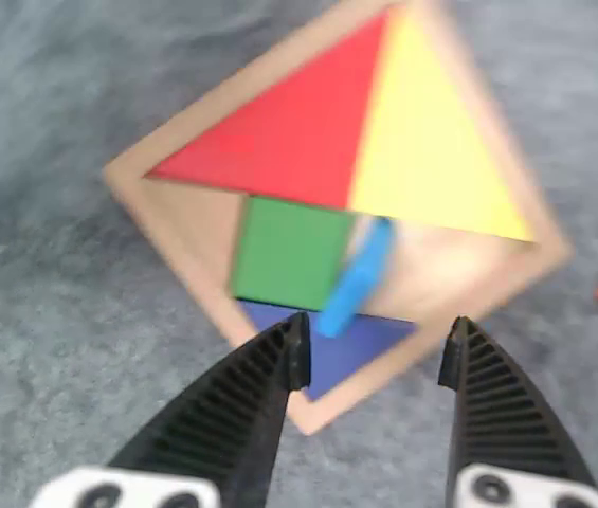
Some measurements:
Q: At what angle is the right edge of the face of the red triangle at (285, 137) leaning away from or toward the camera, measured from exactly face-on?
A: Toward the camera by 2 degrees
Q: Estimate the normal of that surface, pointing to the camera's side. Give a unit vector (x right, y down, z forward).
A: x=-0.02, y=0.14, z=-0.99
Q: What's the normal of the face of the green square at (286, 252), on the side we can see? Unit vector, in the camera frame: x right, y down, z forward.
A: x=0.00, y=0.16, z=-0.99
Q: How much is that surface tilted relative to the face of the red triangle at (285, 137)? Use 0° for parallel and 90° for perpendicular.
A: 1 degree
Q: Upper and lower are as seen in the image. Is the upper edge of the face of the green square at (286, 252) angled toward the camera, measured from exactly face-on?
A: Yes
